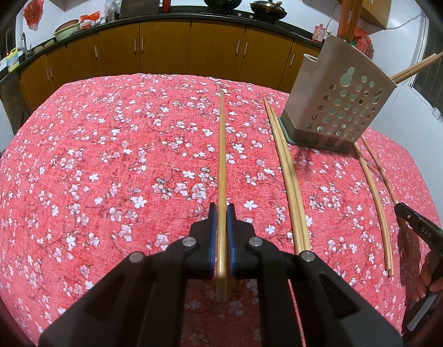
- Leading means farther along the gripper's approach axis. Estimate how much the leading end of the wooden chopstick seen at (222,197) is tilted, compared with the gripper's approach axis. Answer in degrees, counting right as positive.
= 1
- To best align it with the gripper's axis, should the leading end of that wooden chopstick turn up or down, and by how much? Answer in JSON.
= {"turn": "down", "degrees": 32}
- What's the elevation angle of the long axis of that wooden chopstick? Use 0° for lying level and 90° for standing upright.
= 4°
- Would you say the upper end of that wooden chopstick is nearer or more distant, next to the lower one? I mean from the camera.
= more distant
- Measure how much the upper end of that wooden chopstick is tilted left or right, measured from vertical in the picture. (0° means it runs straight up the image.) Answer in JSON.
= {"direction": "none", "degrees": 0}
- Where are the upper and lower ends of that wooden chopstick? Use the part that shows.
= (222,90) and (221,302)
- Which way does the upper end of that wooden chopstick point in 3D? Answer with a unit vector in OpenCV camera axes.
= x=0.00, y=-0.76, z=0.65
